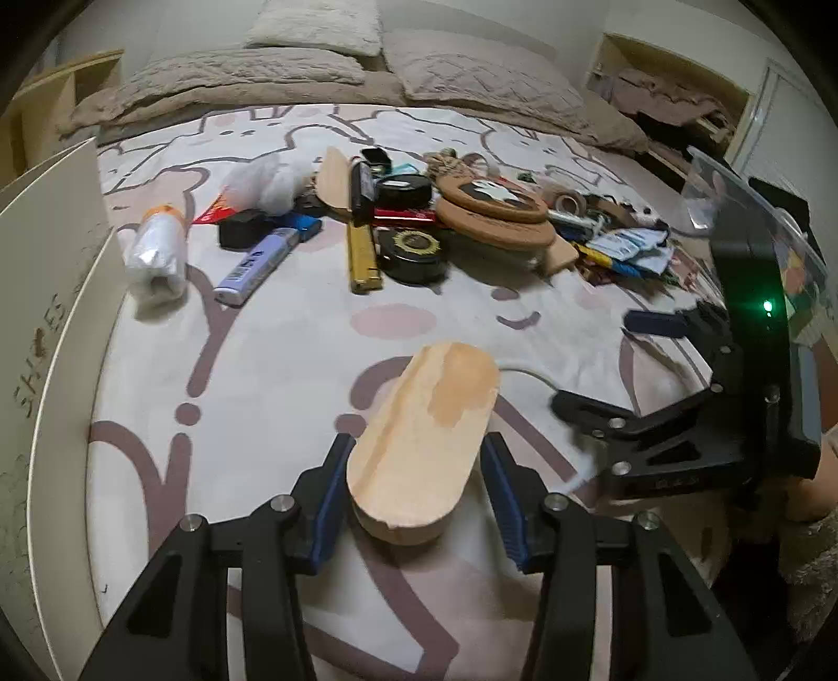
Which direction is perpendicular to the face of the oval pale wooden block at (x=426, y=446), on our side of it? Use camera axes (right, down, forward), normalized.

[0.05, -0.74, -0.67]

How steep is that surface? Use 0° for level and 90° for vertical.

10 degrees.

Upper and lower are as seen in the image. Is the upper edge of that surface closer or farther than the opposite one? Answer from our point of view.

Farther.

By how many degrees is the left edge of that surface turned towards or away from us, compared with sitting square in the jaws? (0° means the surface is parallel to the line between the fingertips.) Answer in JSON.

{"direction": "towards", "degrees": 2}

